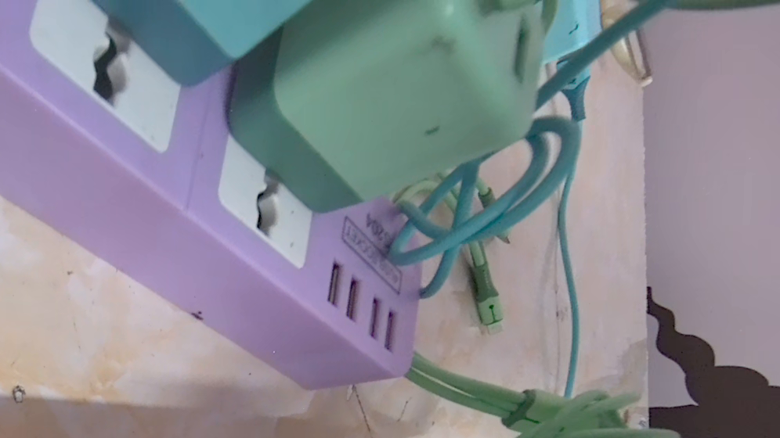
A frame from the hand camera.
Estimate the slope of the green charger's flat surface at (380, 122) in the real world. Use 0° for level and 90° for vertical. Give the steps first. Normal (right, down, forward): (-0.07, 0.83, -0.55)
Up: (0.88, -0.23, -0.41)
Result: 88 degrees
